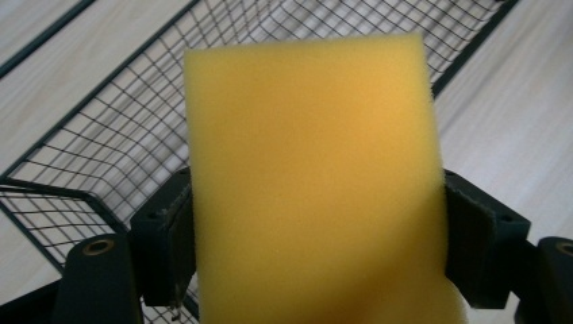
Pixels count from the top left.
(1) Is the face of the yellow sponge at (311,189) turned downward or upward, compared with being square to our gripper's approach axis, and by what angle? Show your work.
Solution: Normal (right, down, forward): (0.02, -0.05, -1.00)
Fingers: (0.00, -0.30, 0.95)
Result: 21 degrees upward
